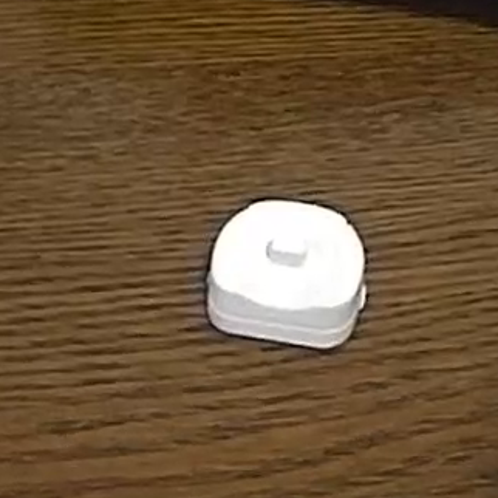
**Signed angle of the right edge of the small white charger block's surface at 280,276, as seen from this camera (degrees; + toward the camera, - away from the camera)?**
-1

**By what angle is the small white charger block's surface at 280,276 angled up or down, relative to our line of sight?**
37° up

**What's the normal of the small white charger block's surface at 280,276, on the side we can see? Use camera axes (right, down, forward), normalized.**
[0.00, -0.62, -0.78]

